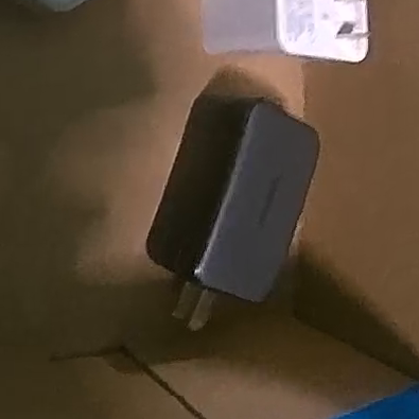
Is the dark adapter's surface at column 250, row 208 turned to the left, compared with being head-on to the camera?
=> No.
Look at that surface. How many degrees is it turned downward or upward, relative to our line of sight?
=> Downward by 13 degrees.
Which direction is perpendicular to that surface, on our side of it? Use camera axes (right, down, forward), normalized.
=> (0.56, 0.18, -0.81)
